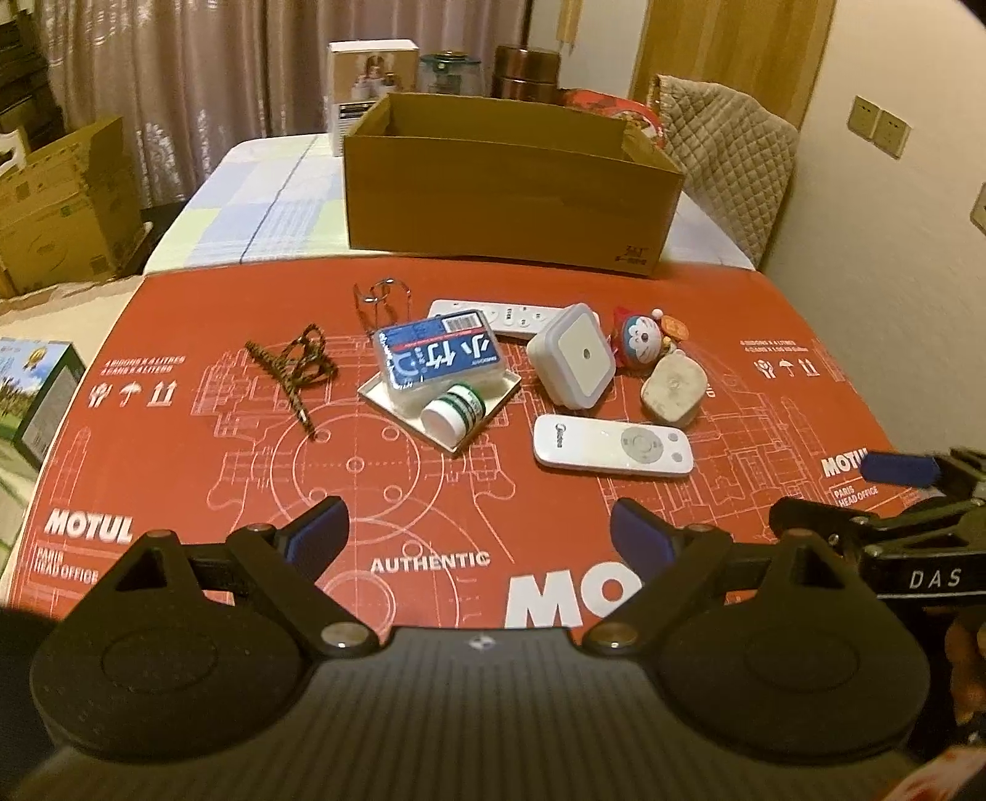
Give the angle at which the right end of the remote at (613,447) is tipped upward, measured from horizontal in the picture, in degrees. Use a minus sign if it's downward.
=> -4
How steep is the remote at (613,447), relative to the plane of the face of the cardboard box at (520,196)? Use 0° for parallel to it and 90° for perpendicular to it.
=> 4°
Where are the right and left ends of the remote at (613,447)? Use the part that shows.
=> (694,453) and (532,440)
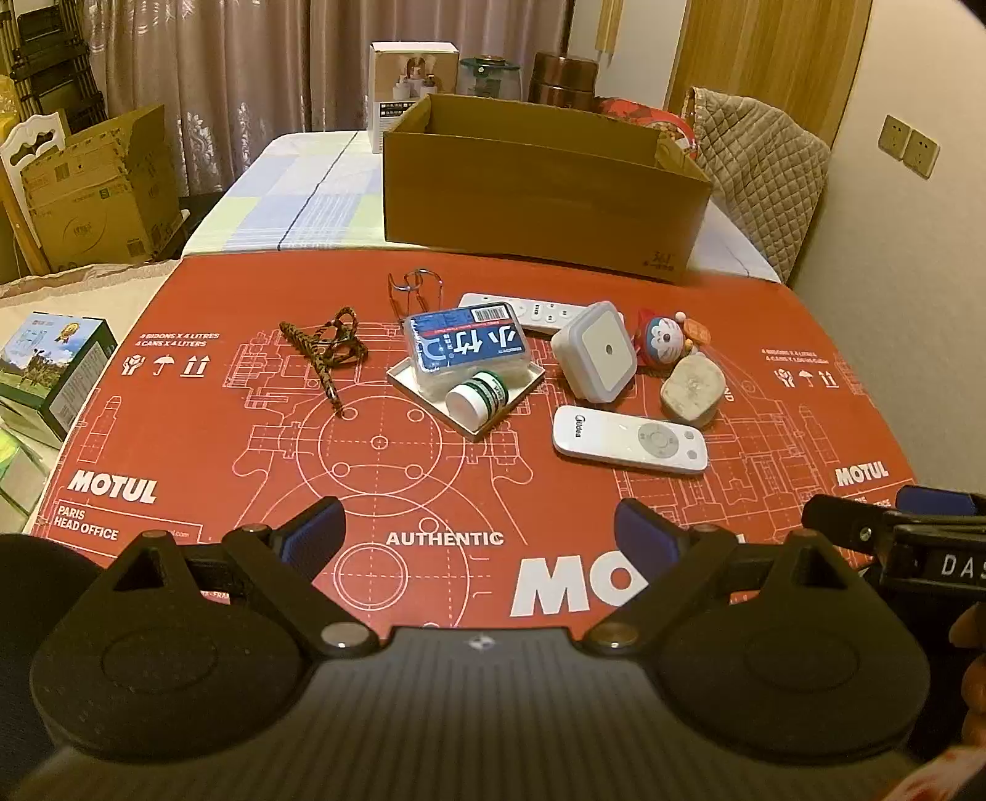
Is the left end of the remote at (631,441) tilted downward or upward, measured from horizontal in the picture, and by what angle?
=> up by 11°
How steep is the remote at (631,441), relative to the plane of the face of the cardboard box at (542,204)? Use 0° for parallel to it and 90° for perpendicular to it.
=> 7°
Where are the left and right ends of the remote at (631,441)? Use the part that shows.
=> (552,426) and (709,456)
